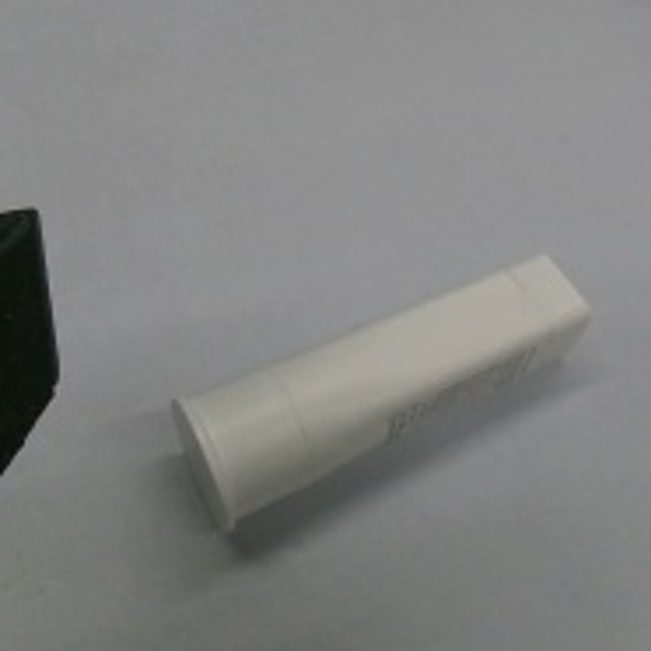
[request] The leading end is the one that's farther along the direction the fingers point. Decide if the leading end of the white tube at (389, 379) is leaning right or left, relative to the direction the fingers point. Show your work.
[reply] Ends: right (580, 291); left (194, 468)
Axis, left to right (right, down, forward): [0.88, -0.36, 0.31]
Fingers: [0.05, -0.43, 0.90]
Result: Right.
